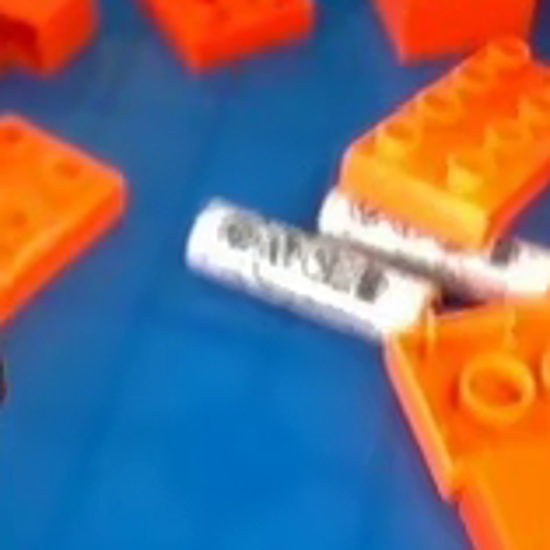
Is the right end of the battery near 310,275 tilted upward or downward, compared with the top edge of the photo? Downward.
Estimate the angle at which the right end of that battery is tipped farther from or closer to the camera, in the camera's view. Closer to the camera by 15 deg.
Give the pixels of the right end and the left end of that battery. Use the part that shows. 428,321 and 192,230
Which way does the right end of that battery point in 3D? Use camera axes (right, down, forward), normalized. [0.89, 0.35, -0.29]
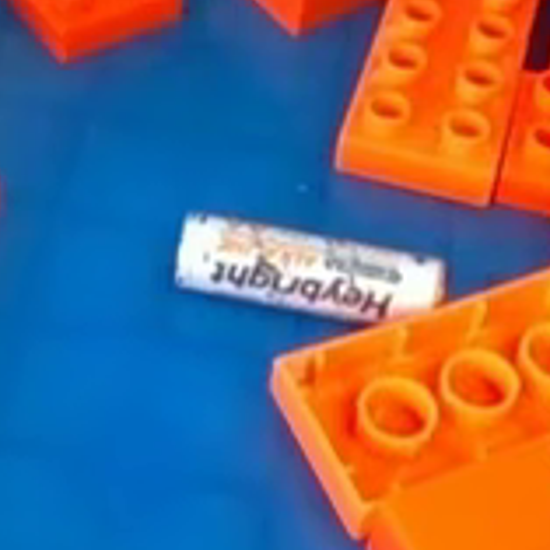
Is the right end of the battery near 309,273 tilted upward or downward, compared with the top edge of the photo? Downward.
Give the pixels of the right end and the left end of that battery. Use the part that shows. 442,297 and 178,249
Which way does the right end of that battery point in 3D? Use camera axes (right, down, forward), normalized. [0.98, 0.18, -0.02]
